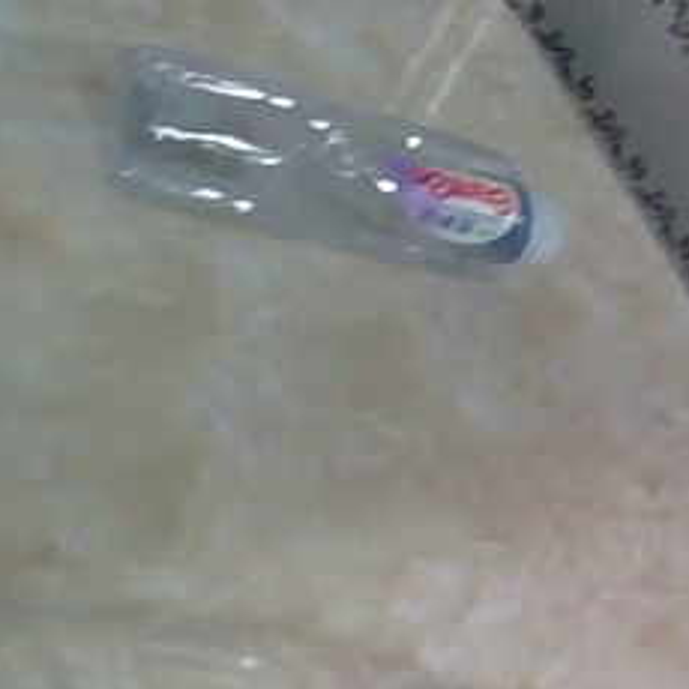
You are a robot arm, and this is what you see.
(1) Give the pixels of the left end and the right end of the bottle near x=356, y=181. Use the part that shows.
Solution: x=117, y=112 and x=562, y=239
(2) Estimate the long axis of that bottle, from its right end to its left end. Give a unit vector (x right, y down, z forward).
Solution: x=-0.95, y=-0.14, z=-0.29
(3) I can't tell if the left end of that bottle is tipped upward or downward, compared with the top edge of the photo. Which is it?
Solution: upward
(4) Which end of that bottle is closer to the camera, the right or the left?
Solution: the left end
